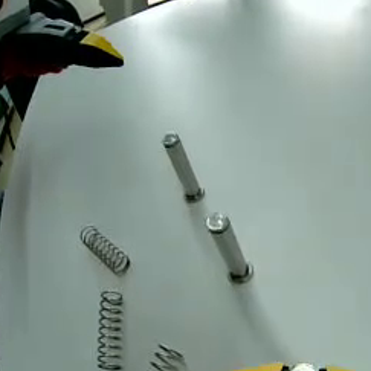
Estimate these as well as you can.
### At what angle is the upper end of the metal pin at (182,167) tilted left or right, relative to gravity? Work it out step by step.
Ends: upper (168,133); lower (197,200)
Axis, lower to upper (right, down, forward): [-0.32, -0.64, -0.70]
Up: [-0.30, -0.65, -0.70]
Result: Left by 1 degree.

